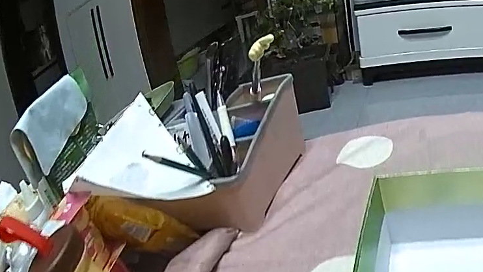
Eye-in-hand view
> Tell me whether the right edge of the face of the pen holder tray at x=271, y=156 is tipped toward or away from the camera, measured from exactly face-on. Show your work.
Normal (right, down, forward): [0.83, -0.05, -0.55]
Result: away from the camera
